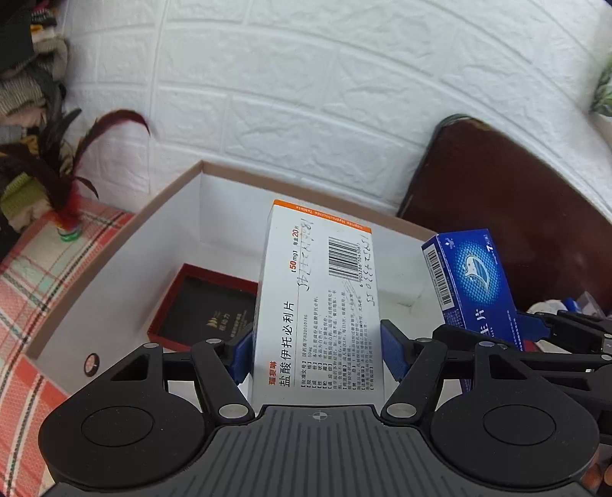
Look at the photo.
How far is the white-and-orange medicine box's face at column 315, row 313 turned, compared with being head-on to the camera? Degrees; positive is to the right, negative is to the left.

24

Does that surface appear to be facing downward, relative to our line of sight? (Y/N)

N

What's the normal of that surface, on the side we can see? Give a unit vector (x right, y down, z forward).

(0.36, -0.47, -0.80)

